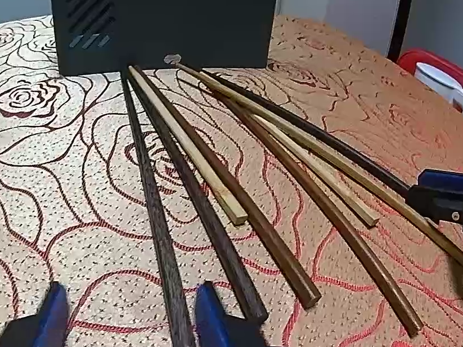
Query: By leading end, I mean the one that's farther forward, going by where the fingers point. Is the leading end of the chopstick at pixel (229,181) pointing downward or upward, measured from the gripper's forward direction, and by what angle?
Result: 27° upward
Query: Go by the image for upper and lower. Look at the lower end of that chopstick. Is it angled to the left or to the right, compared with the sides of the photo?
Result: to the right
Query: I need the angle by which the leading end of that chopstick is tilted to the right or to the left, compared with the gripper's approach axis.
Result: 17° to the left
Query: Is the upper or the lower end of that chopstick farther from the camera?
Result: the upper end
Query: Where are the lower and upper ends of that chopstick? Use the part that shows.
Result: (315,304) and (132,64)
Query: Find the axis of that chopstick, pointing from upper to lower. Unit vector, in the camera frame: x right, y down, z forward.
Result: (0.47, 0.59, -0.66)
